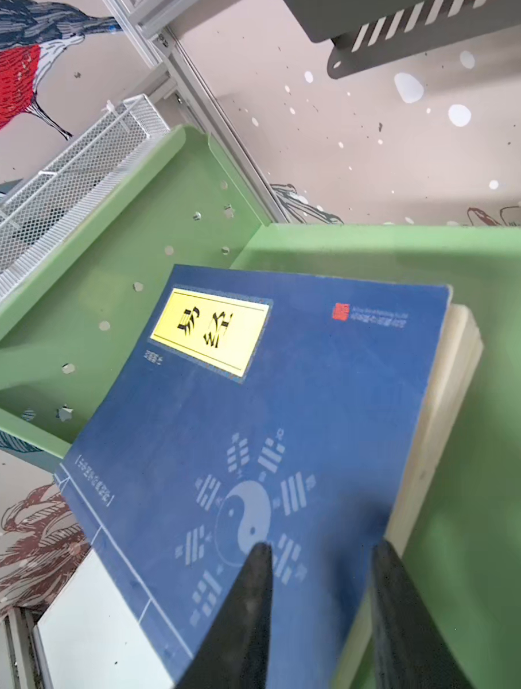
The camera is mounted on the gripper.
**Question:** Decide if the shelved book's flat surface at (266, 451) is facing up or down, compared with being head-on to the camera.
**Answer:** Up

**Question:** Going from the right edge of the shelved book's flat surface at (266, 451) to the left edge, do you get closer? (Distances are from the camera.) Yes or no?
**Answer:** No

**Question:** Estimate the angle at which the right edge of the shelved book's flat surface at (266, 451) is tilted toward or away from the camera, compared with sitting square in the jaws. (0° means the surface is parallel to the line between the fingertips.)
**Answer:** 34° toward

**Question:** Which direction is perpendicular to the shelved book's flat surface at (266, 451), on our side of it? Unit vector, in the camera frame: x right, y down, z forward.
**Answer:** (-0.66, -0.42, -0.63)

